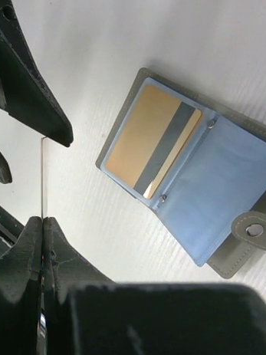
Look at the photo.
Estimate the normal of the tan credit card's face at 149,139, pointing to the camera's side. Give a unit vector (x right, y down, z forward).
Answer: x=-0.49, y=0.10, z=-0.87
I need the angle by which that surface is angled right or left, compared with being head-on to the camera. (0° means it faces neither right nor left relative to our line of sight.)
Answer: Left by 27 degrees.
